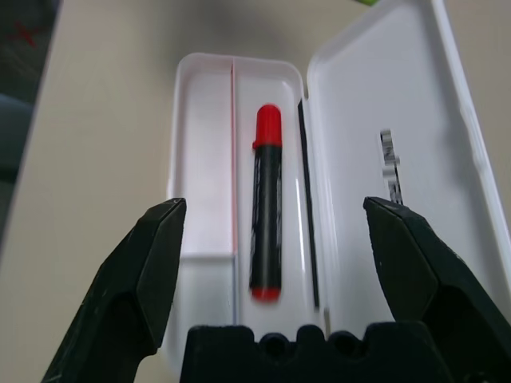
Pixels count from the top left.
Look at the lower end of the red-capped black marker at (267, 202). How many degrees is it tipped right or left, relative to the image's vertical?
1° left

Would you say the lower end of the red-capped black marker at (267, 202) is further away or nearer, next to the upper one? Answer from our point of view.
nearer

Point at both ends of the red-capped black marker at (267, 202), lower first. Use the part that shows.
(265, 301) and (269, 104)

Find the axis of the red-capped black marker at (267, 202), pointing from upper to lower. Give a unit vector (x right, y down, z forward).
[-0.03, 0.95, -0.32]

